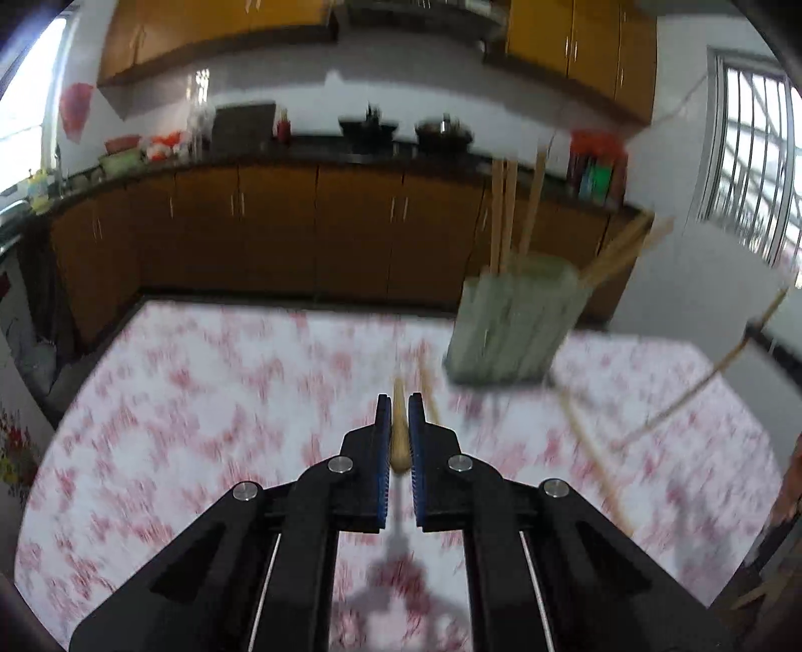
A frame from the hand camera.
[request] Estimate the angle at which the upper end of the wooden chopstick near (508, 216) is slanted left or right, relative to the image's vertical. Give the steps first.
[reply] Ends: upper (511, 160); lower (503, 273)
Result: Right by 4 degrees
